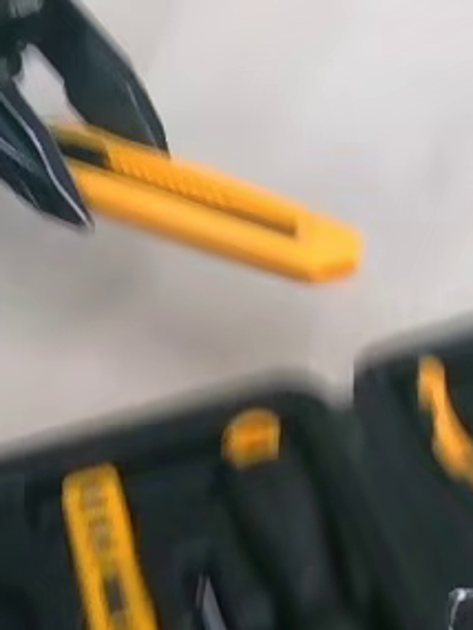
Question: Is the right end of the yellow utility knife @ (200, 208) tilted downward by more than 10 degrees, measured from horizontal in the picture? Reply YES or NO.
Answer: YES

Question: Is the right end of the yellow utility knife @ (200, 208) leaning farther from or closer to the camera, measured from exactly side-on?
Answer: Closer

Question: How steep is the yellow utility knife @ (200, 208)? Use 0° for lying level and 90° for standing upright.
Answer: 16 degrees

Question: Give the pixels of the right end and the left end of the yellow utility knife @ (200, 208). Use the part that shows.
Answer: (355, 267) and (44, 150)

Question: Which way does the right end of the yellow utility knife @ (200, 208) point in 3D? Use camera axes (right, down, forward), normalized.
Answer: (0.91, 0.37, -0.20)

